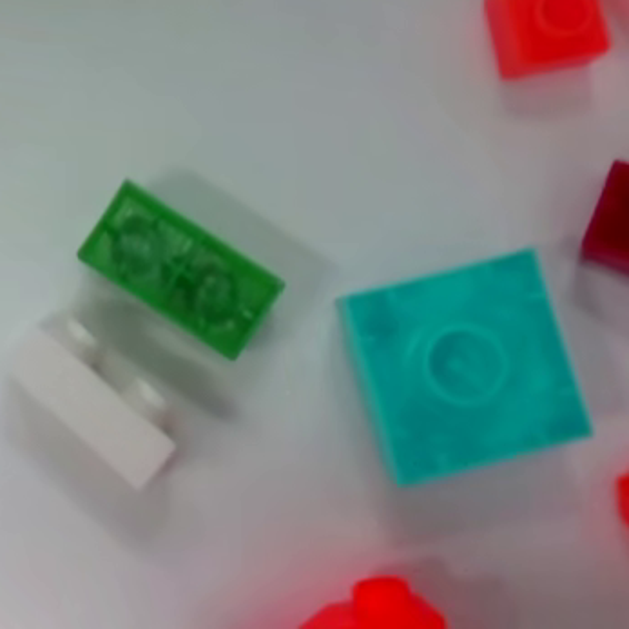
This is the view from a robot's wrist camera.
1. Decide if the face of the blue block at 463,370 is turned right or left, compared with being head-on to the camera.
right
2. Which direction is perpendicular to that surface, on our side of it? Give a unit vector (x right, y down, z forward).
x=0.13, y=-0.05, z=-0.99
